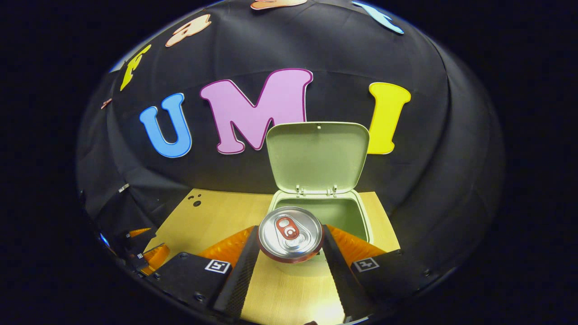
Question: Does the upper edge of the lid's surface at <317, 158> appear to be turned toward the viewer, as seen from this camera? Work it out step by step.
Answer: Normal (right, down, forward): [-0.15, 0.55, -0.82]
Result: yes

